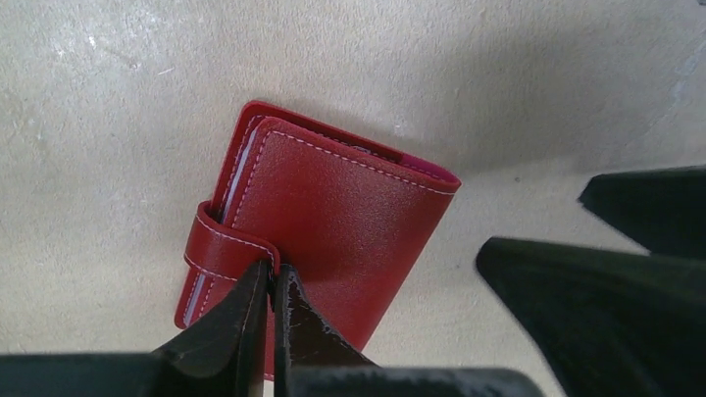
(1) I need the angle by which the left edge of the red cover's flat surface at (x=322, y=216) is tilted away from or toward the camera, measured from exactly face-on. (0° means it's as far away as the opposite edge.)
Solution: 1° toward the camera
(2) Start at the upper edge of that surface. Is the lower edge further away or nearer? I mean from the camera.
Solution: Further away
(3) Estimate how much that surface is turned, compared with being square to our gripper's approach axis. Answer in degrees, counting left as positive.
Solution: 3
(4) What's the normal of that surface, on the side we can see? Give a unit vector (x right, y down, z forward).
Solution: [0.08, 0.44, -0.90]
